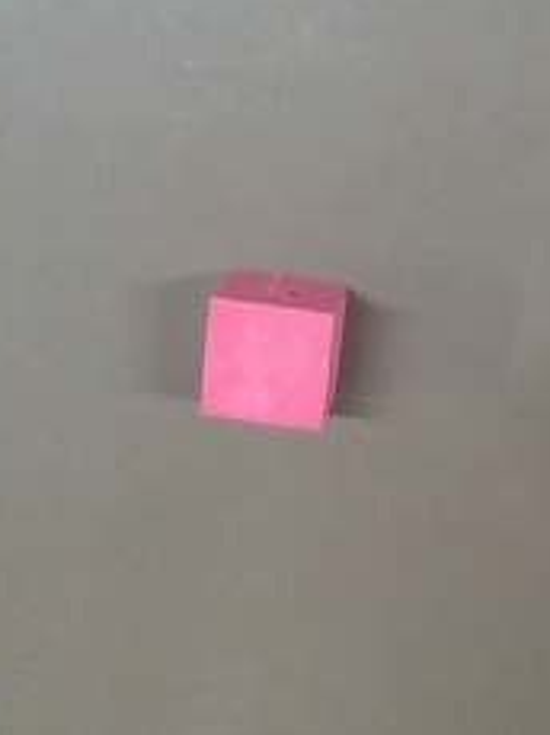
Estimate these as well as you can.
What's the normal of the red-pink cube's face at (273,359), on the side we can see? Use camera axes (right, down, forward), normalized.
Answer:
[-0.18, 0.26, -0.95]
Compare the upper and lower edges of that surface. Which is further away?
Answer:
the lower edge
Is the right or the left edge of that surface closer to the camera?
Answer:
the right edge
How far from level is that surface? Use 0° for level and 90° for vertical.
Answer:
2°
